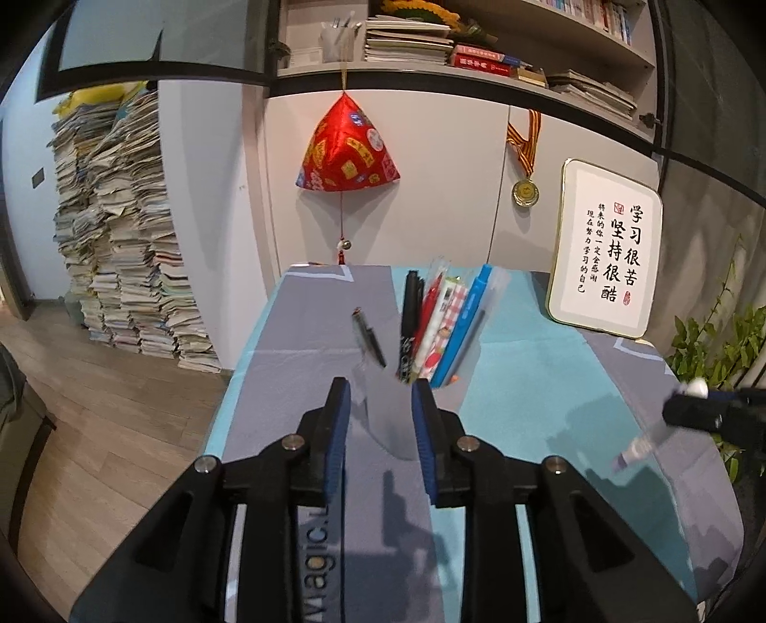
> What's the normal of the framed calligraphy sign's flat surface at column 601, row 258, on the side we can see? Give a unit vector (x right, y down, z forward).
x=-0.25, y=0.16, z=-0.95
